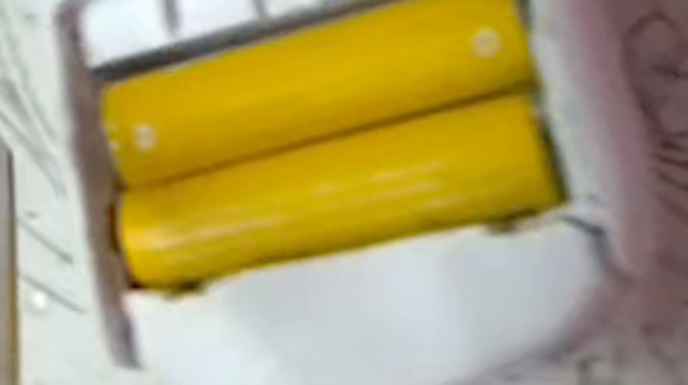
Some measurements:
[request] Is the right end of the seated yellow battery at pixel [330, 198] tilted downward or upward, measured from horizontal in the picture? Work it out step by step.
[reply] Ends: right [548, 141]; left [120, 252]
Result: Upward
